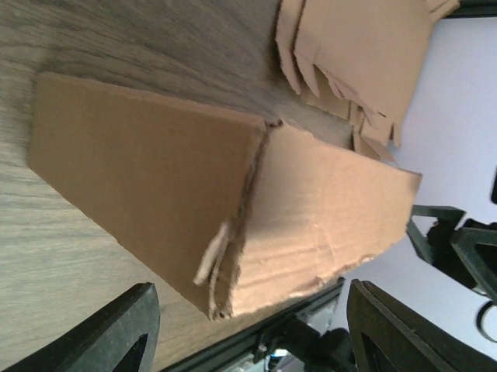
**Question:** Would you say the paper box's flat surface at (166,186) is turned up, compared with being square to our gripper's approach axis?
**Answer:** Yep.

